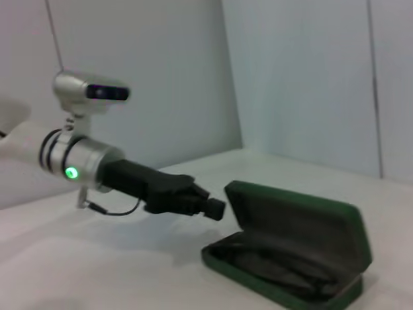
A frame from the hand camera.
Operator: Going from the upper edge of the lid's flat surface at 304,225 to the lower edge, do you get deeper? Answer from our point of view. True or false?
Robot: true
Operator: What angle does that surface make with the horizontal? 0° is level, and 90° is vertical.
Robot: 74 degrees
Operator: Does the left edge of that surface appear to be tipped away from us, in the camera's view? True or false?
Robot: true
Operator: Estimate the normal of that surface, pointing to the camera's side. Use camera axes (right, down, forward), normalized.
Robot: (-0.70, 0.50, -0.51)
